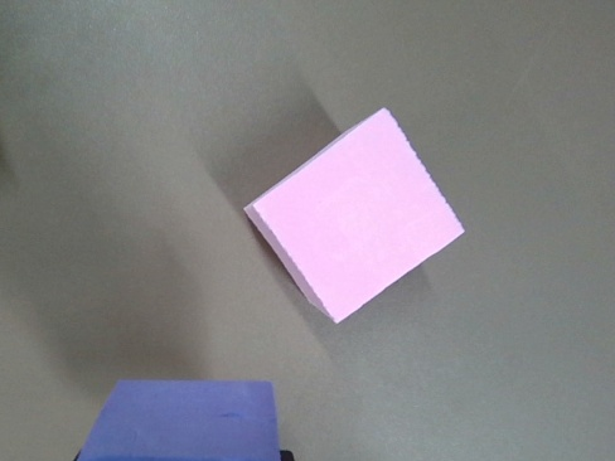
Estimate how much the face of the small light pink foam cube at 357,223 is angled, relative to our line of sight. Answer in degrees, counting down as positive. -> 0
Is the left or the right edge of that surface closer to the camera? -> Left
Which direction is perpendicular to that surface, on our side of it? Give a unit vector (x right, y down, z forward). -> [0.18, 0.01, -0.98]
